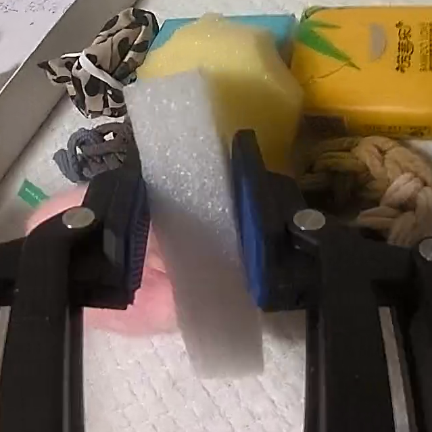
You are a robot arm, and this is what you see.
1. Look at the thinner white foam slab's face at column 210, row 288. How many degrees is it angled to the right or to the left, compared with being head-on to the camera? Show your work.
Normal (right, down, forward): x=-0.07, y=0.33, z=-0.94
Result: Left by 6 deg
